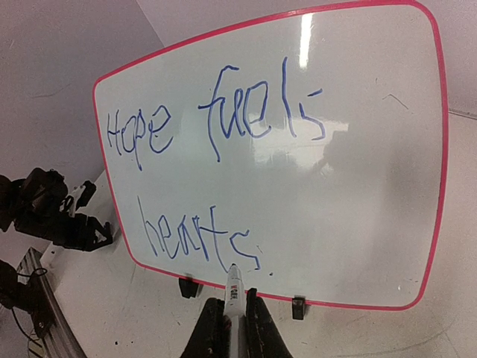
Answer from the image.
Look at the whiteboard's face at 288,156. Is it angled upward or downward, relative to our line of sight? Down.
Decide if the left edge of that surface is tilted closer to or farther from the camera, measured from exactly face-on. Farther.
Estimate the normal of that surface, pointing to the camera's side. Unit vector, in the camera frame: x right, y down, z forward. [-0.42, 0.28, -0.86]
